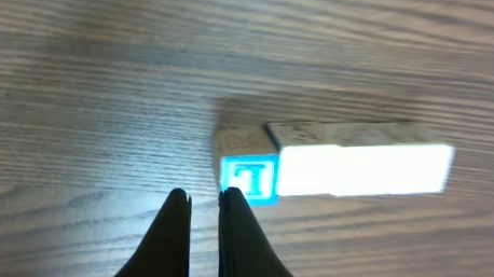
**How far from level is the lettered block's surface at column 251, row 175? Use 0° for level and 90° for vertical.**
1 deg

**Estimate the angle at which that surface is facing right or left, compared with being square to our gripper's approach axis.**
right by 5 deg

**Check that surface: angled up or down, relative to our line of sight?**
down

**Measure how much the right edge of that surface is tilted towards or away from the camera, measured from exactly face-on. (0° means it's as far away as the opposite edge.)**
away from the camera by 15 deg

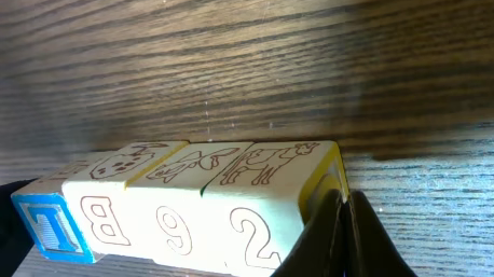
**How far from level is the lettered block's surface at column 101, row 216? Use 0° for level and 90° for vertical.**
3 deg

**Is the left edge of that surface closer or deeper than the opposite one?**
deeper

